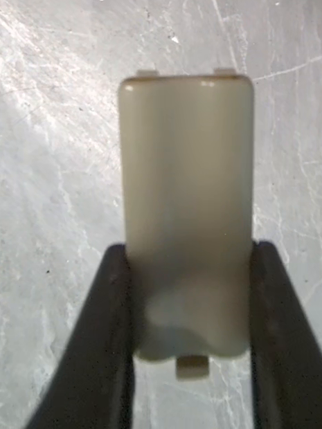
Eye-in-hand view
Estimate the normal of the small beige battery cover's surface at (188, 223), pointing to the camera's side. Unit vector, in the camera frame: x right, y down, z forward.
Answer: x=-0.04, y=0.51, z=-0.86
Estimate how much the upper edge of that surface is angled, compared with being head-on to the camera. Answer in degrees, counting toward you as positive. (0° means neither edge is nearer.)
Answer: 31
